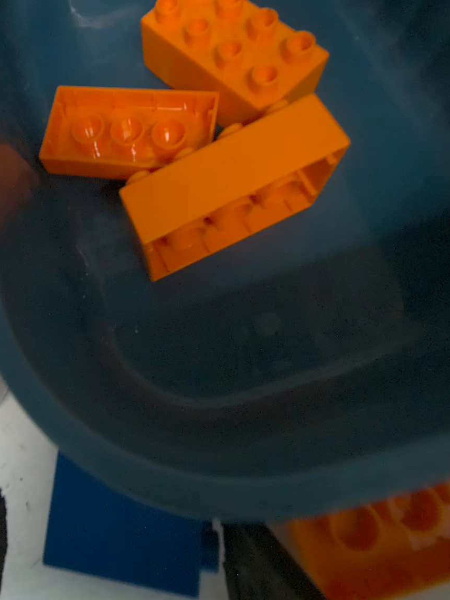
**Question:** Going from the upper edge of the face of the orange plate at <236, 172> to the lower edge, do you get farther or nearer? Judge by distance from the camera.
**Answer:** Nearer.

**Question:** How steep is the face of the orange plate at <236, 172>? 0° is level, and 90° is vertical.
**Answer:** 2°.

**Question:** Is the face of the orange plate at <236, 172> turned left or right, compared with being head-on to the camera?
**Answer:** Right.

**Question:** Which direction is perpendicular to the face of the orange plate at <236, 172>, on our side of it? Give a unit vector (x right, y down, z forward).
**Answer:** [0.13, -0.24, -0.96]

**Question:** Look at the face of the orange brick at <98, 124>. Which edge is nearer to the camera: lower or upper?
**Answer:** Lower.

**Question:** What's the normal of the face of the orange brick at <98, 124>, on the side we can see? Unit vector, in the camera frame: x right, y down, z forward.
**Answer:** [0.18, -0.19, -0.97]

